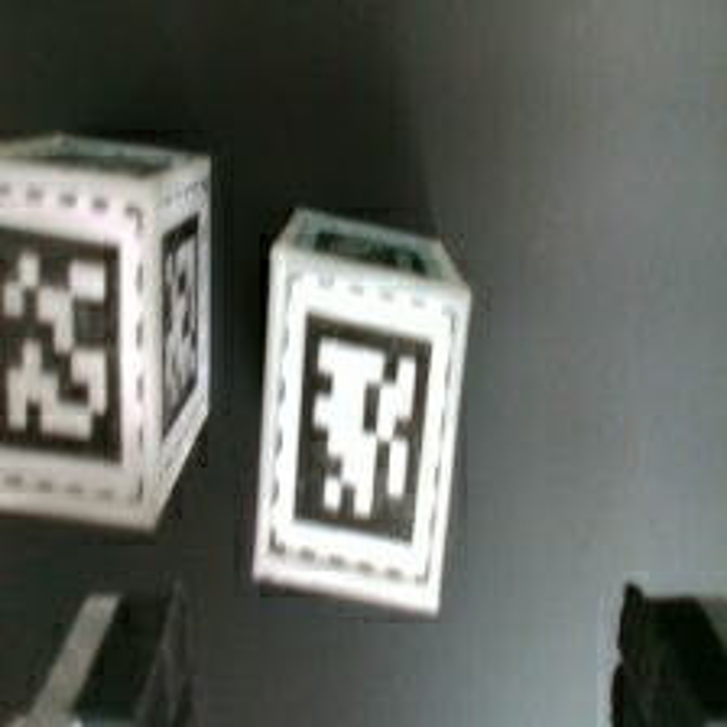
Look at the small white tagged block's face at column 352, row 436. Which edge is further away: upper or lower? The lower edge.
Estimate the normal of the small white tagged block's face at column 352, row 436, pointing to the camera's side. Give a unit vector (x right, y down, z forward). (0.01, 0.25, -0.97)
